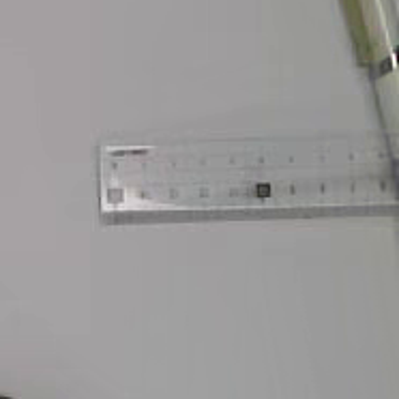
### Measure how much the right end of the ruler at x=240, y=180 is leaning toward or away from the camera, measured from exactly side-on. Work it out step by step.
Ends: right x=396, y=172; left x=99, y=188
Axis, left to right (right, down, forward): (0.91, -0.06, 0.40)
Result: 26 degrees away

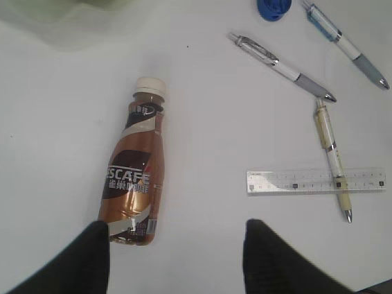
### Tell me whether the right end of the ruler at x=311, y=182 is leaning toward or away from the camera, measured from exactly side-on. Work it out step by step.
Ends: right x=385, y=181; left x=247, y=183
Axis, left to right (right, down, forward): (0.98, 0.00, 0.20)
Result: away

